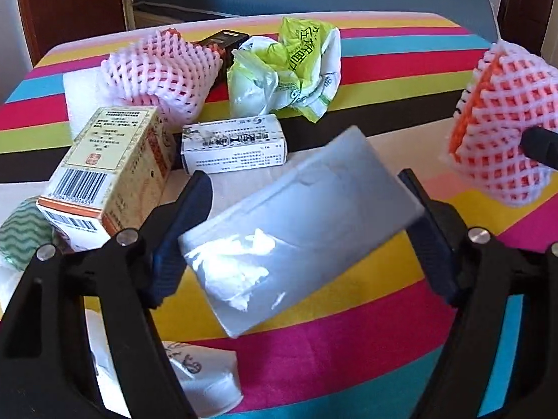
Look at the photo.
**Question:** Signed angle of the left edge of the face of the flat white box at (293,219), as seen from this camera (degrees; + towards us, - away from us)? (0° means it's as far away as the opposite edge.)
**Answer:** 3

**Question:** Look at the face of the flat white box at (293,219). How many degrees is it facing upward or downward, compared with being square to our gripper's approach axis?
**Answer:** 40 degrees up.

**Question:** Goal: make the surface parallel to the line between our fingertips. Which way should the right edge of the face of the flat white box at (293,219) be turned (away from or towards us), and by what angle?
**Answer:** Turn it 4 degrees towards us.

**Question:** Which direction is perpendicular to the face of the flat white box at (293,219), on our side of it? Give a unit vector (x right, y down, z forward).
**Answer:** [0.00, -0.06, -1.00]

